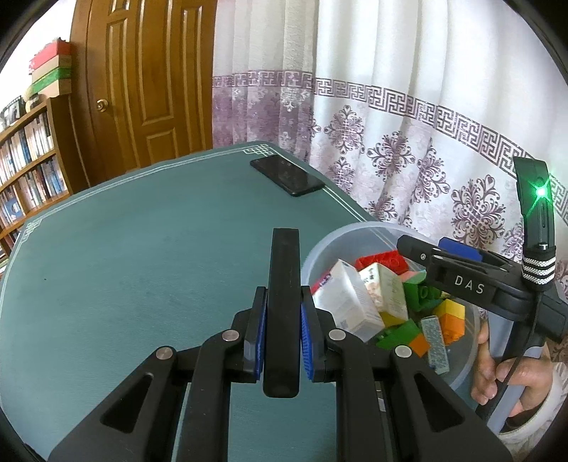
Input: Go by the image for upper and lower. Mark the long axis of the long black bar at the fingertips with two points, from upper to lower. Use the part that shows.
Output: (284, 228) and (282, 397)
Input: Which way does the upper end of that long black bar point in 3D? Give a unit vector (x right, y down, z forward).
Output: [0.01, -0.74, 0.68]
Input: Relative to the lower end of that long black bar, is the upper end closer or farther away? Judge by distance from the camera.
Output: farther away
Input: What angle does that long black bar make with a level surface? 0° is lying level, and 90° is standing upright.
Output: 6°
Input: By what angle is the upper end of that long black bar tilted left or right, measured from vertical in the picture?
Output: right by 1°
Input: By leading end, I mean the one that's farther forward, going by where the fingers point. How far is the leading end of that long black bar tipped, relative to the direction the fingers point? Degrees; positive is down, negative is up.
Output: -34
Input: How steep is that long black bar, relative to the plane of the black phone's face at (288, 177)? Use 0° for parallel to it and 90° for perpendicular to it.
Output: 6°
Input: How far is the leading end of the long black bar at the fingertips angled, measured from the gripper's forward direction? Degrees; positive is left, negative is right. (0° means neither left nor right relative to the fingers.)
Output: -2
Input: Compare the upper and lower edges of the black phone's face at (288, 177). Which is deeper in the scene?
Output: upper
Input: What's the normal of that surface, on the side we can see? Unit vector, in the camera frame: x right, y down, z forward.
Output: [0.05, -0.75, -0.66]
